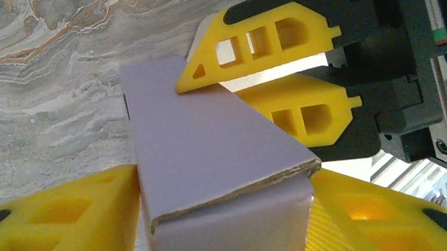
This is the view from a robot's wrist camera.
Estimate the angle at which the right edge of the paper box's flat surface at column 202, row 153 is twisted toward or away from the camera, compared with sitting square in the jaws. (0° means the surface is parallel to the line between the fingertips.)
toward by 6°
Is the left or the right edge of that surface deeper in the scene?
left
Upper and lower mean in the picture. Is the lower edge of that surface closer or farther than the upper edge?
closer
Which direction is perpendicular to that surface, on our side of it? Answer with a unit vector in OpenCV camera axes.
[-0.09, -0.88, -0.46]
